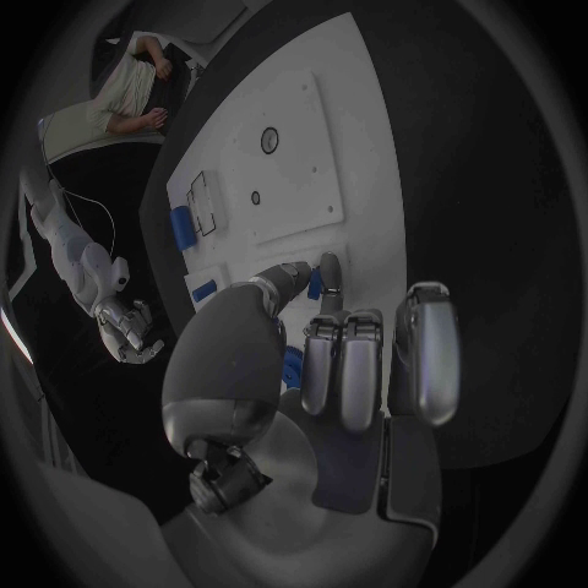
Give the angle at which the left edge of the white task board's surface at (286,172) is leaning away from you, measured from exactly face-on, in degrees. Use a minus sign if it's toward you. 33
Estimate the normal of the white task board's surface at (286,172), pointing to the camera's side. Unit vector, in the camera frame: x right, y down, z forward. [-0.51, 0.41, -0.76]
